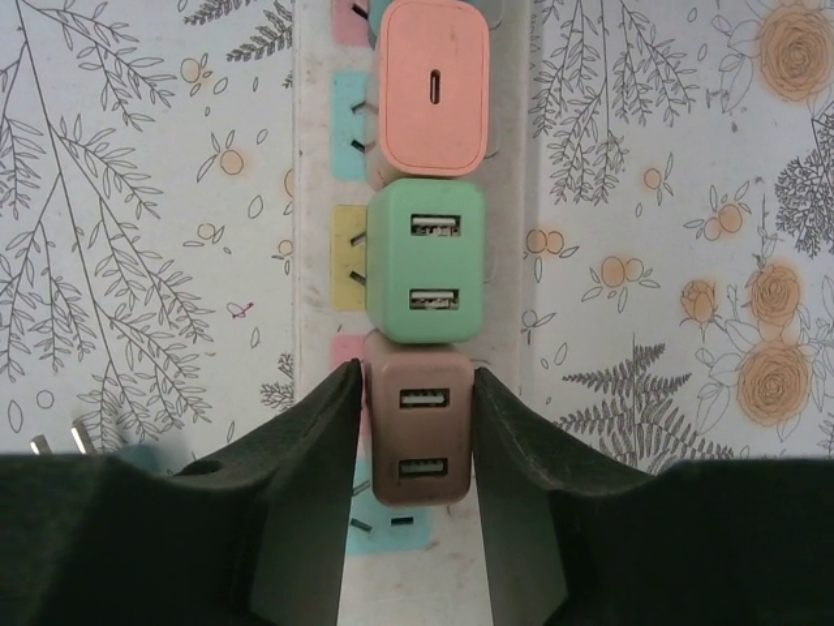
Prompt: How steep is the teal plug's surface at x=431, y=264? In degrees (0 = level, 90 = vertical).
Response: 1°

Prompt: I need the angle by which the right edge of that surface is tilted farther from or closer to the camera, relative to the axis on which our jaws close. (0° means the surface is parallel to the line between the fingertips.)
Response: Farther by 10°

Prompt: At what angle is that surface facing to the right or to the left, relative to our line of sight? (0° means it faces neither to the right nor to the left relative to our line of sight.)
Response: Right by 11°

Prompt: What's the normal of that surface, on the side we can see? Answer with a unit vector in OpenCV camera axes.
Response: x=0.17, y=0.08, z=-0.98

